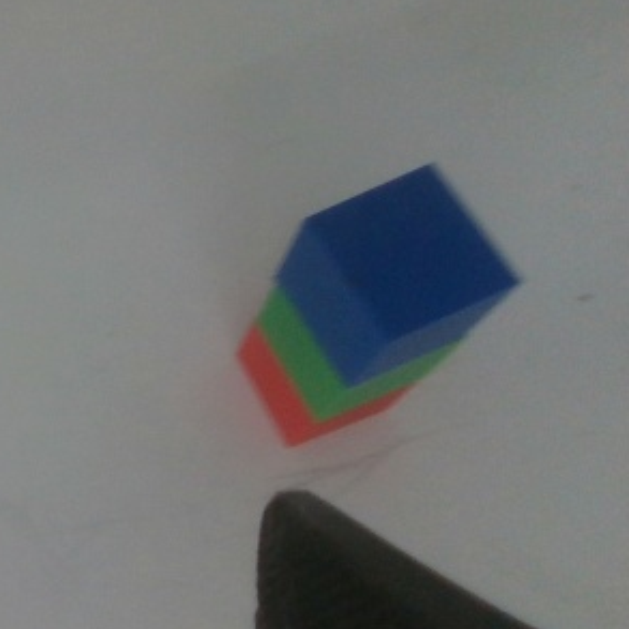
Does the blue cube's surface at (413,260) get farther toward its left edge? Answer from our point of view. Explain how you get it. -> Normal (right, down, forward): (0.20, -0.32, -0.93)
Result: no
